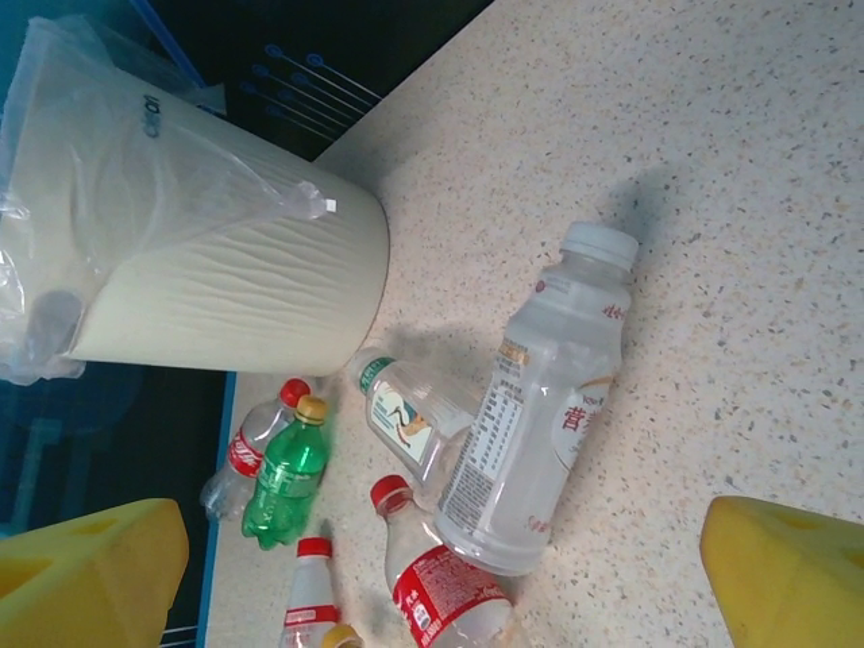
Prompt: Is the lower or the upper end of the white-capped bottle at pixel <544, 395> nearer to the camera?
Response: The upper end.

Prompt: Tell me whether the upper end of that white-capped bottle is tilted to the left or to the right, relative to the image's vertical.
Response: To the right.

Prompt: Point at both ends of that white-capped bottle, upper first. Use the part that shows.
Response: <607, 228> and <478, 566>

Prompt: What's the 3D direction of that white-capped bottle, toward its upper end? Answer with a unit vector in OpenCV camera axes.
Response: x=0.34, y=-0.94, z=-0.08

